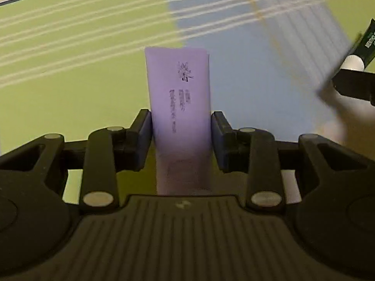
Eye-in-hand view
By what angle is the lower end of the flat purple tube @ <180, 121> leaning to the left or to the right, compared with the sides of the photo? right by 5 degrees
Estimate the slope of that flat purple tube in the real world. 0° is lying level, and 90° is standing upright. 29 degrees
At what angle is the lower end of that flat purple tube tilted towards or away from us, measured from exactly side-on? away by 20 degrees
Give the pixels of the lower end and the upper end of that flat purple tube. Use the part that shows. <187, 196> and <173, 45>
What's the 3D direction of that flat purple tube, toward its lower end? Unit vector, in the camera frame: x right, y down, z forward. (0.08, 0.92, 0.39)
